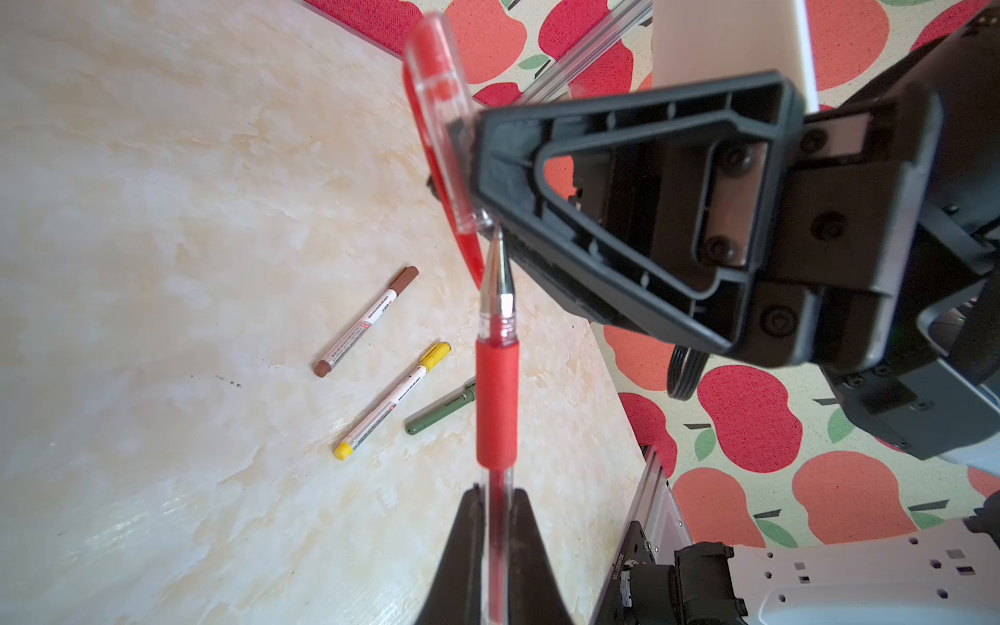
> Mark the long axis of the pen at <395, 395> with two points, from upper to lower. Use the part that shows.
<447, 342> and <336, 457>
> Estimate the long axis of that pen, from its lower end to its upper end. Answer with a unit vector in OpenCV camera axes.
(0.39, -0.43, 0.81)
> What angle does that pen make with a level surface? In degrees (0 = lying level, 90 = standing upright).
0°.
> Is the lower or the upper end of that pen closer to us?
Lower.
